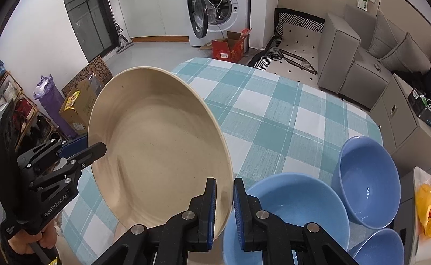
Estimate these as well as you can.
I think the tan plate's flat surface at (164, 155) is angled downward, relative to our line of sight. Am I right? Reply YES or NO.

YES

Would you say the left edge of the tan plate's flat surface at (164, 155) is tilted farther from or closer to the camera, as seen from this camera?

farther

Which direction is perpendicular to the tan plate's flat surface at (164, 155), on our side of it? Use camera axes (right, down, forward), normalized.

[-0.34, 0.09, -0.94]

